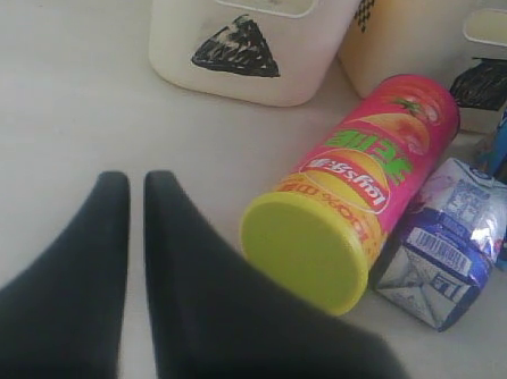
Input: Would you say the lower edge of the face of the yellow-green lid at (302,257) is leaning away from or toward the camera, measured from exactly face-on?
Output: Away from the camera.
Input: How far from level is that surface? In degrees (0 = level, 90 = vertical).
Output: 89°.
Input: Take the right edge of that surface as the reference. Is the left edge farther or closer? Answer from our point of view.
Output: Farther.
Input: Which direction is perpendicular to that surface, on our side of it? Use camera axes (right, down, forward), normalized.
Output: x=-0.47, y=0.48, z=-0.74
